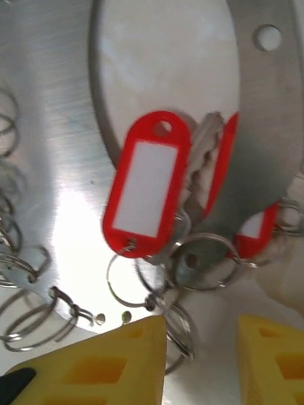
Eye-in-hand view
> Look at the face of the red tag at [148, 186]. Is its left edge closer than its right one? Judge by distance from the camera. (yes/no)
No
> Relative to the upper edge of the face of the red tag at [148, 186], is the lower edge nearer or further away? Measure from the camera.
Nearer
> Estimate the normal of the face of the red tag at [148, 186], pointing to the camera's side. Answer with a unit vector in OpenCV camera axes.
x=-0.26, y=-0.24, z=-0.93
